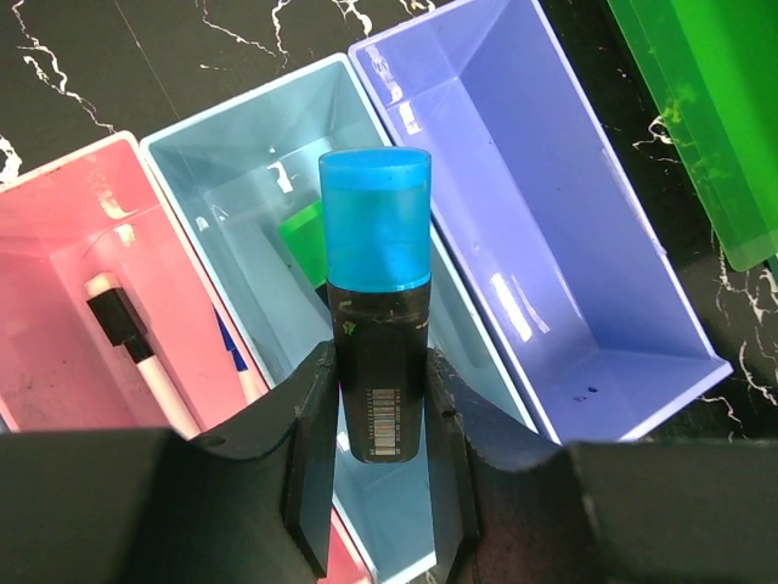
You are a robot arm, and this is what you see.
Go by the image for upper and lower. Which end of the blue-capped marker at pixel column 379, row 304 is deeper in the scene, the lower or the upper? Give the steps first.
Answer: Ends: upper column 373, row 148; lower column 386, row 462
Axis, lower to upper (right, down, forward): [-0.02, -0.85, -0.52]
Result: The lower end
